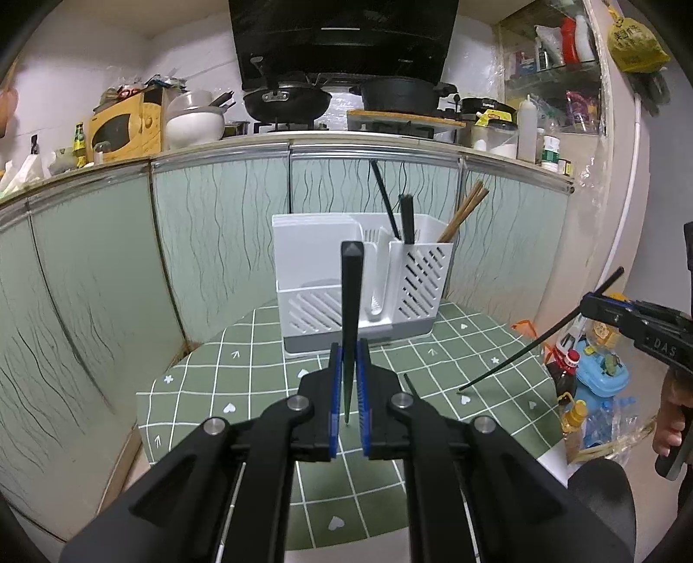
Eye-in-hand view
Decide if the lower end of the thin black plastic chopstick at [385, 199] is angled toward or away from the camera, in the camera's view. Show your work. Ends: lower [398, 240]; upper [372, 159]
Axis, upper to lower (right, down, forward): [0.34, 0.80, 0.49]
Result: Away
